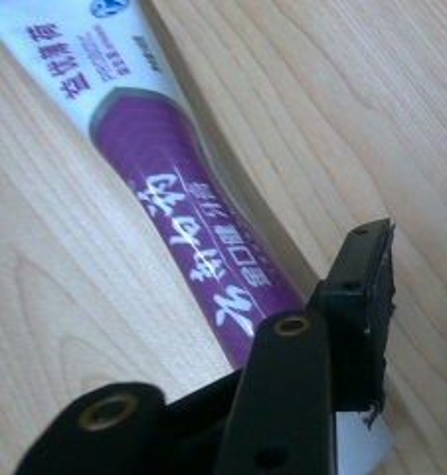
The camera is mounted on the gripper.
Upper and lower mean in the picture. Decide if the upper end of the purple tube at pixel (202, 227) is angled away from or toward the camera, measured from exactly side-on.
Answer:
Away from the camera
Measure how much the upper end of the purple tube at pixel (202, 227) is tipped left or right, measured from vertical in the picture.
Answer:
Left by 31 degrees
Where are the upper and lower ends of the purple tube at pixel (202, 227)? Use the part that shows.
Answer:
(118, 89) and (274, 345)
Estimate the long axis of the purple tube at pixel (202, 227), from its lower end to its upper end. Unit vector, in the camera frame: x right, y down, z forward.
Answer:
(-0.46, -0.81, 0.37)
